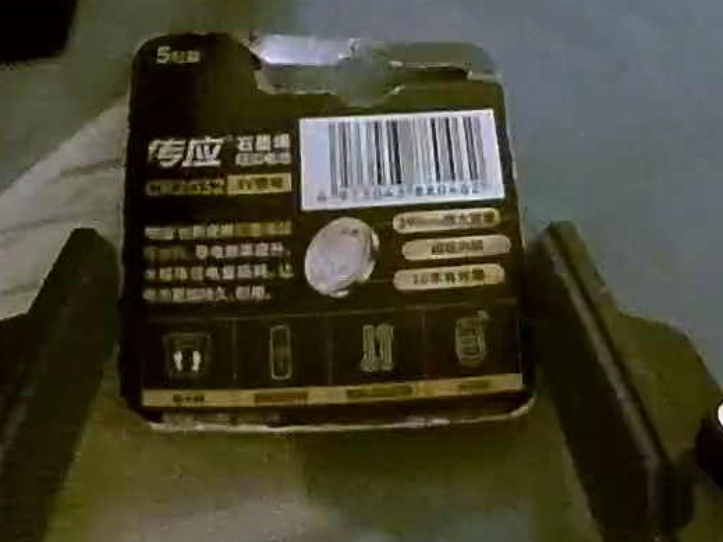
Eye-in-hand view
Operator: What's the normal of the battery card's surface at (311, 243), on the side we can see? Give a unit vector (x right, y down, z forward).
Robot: [-0.06, -0.18, -0.98]
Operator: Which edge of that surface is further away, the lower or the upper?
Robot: The upper edge
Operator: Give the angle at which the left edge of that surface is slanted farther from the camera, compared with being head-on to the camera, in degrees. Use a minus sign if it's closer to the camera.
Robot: 7
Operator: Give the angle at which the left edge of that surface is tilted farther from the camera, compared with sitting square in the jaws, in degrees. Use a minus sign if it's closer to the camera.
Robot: 7
